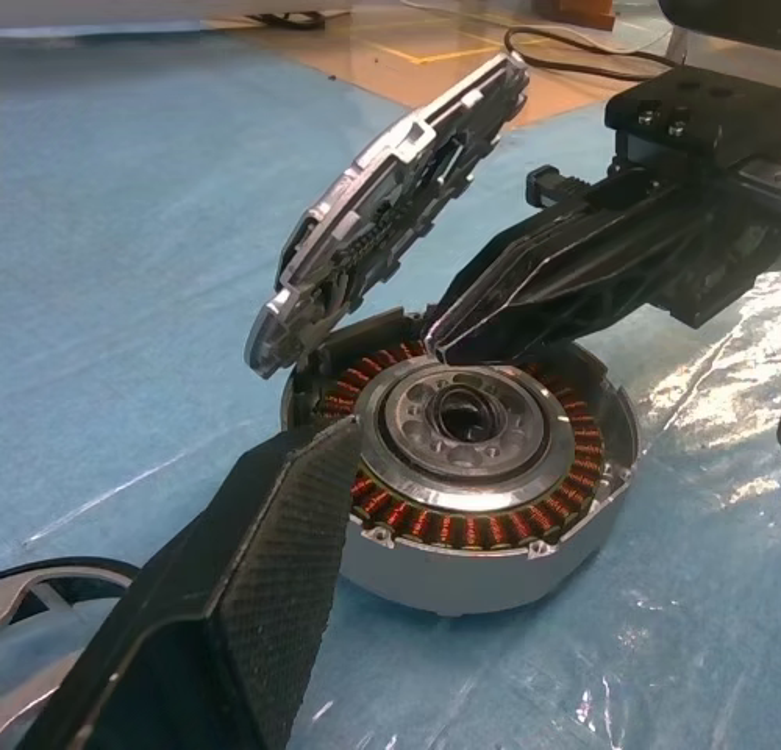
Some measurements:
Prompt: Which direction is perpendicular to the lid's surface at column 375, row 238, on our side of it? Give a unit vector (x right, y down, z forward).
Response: (0.76, 0.61, -0.22)

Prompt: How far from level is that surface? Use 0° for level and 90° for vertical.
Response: 73°

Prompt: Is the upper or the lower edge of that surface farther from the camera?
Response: Lower

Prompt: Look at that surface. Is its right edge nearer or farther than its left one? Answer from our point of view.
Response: Farther

